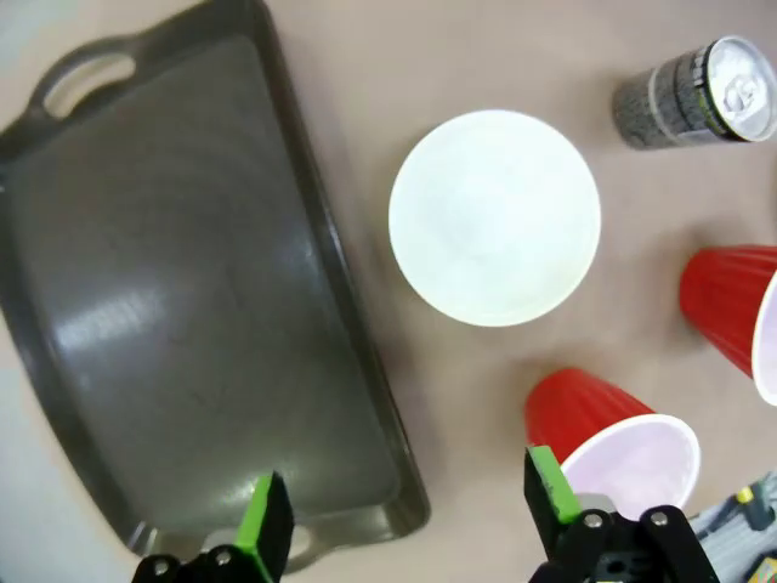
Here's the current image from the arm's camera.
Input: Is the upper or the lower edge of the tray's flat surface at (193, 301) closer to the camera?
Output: The upper edge
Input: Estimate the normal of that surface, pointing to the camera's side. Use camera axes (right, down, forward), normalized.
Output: [-0.01, 0.22, -0.98]
